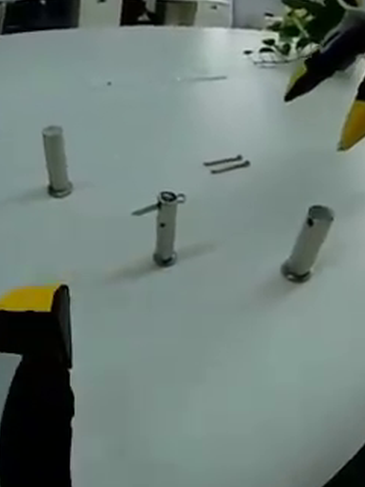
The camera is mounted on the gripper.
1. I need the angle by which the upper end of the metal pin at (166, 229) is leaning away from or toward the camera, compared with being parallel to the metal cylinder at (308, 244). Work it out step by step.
Ends: upper (168, 191); lower (164, 266)
Axis, lower to upper (right, down, forward): x=0.08, y=-0.67, z=-0.74
Other ends: upper (324, 206); lower (291, 280)
Other axis, lower to upper: x=0.07, y=-0.69, z=-0.72
Result: 2° toward
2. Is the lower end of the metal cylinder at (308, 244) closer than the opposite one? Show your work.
Ends: lower (291, 280); upper (324, 206)
Axis, upper to lower (right, down, forward): x=-0.07, y=0.69, z=0.72
Result: No
